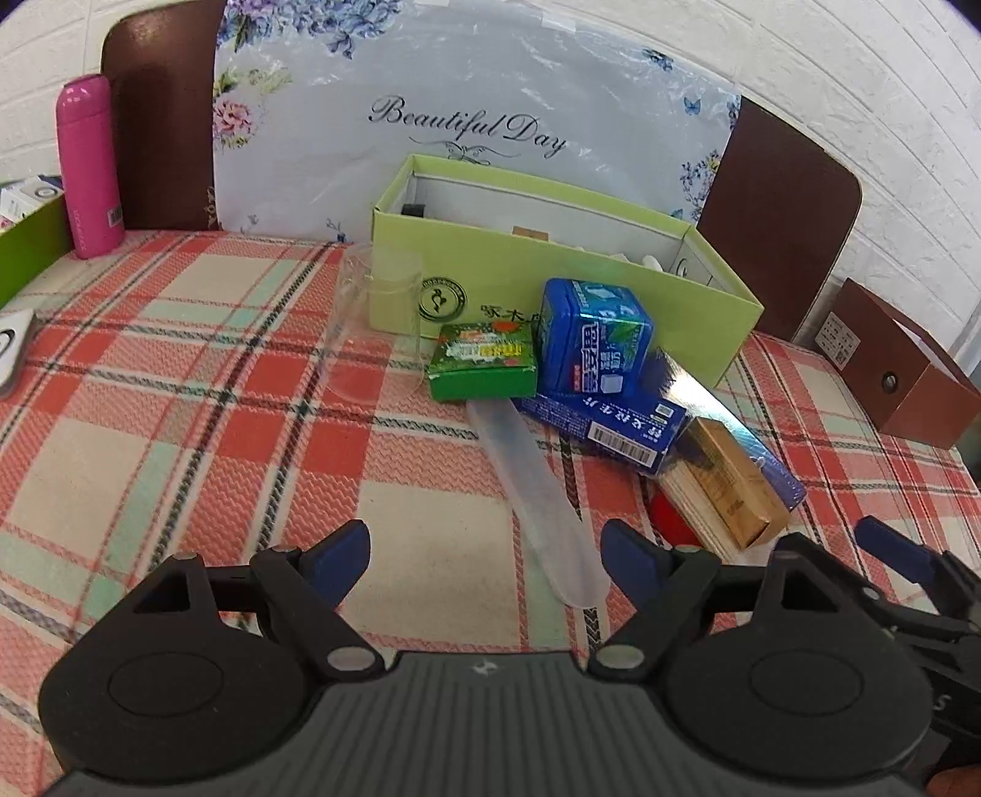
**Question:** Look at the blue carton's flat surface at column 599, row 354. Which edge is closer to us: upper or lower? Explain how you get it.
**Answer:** Normal (right, down, forward): x=0.00, y=0.58, z=-0.81
Result: Upper

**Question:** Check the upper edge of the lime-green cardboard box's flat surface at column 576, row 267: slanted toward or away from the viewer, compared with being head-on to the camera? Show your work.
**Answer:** Normal (right, down, forward): x=0.00, y=0.70, z=-0.71
Result: Toward

